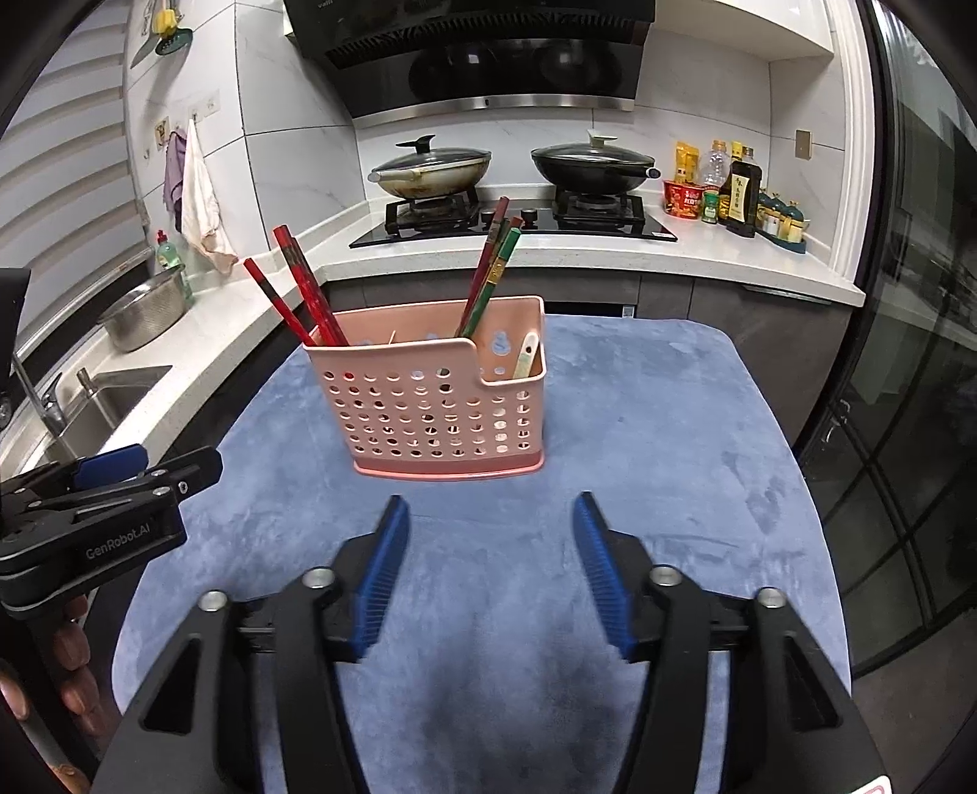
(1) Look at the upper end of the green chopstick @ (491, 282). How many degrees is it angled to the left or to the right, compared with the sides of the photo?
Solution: 25 degrees right
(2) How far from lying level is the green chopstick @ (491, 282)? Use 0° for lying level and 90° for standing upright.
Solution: 62 degrees
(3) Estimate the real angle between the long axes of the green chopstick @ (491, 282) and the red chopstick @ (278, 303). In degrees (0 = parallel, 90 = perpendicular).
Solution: 48 degrees
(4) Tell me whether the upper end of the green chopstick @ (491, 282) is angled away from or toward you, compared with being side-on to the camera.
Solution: toward
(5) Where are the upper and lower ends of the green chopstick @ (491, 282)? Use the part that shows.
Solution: (517, 228) and (465, 337)
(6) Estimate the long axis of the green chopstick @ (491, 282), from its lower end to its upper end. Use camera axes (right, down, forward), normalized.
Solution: [0.39, -0.73, -0.56]
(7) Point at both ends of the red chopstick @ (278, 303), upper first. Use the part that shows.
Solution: (245, 259) and (312, 347)
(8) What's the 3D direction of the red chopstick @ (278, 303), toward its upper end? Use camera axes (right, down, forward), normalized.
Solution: [-0.43, -0.69, -0.59]
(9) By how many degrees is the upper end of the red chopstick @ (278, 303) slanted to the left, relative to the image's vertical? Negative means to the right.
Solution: 37
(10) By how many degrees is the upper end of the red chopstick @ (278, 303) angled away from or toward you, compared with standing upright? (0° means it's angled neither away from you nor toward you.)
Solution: 12 degrees away
